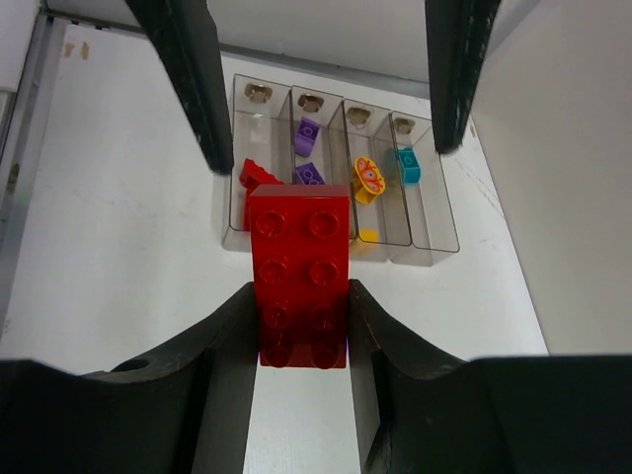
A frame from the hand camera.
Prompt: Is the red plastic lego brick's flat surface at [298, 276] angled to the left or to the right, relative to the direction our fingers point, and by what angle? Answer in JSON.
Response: {"direction": "left", "degrees": 4}

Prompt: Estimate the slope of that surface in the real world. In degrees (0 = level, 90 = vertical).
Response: 48°

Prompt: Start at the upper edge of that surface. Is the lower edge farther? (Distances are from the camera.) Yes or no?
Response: yes

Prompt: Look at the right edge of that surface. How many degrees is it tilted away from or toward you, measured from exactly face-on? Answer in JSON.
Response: {"direction": "toward", "degrees": 6}

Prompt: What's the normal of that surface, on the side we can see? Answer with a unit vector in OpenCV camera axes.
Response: (-0.06, 0.28, -0.96)

